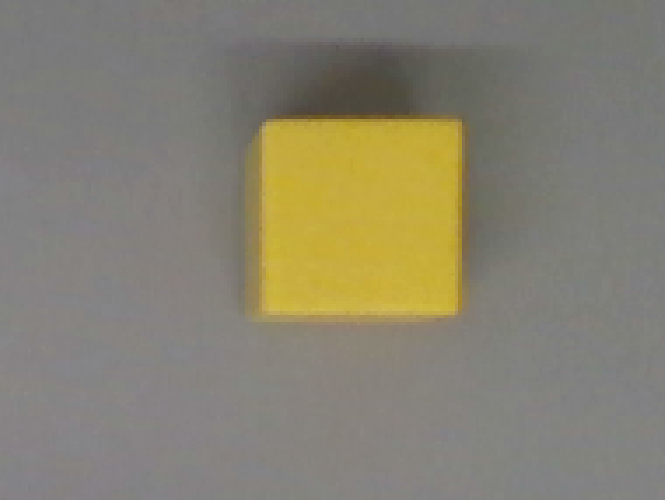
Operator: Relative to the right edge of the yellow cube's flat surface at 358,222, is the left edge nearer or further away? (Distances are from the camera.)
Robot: nearer
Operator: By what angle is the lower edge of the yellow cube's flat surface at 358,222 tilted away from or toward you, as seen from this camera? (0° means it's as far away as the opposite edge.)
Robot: 2 degrees toward me
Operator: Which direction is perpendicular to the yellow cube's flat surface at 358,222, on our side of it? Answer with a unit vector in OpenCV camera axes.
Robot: [0.14, -0.02, -0.99]
